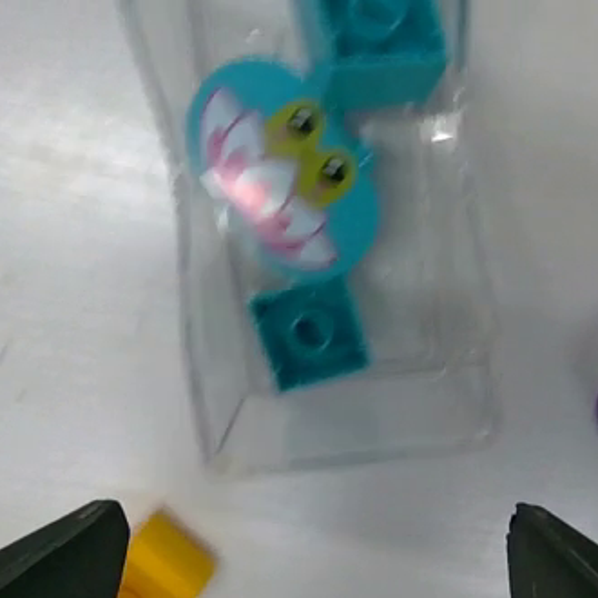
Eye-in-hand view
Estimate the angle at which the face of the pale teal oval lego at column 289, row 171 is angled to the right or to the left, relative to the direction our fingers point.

1° right.

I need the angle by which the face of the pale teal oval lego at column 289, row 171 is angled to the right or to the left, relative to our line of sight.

2° left.

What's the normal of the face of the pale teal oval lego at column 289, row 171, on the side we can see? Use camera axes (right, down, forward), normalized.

[-0.03, 0.15, -0.99]

